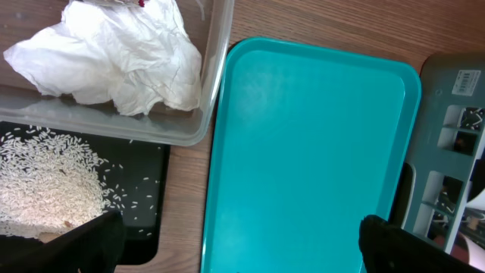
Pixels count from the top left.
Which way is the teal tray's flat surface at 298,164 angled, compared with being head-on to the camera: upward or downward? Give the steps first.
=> Normal (right, down, forward): (0.17, 0.21, -0.96)
Result: down
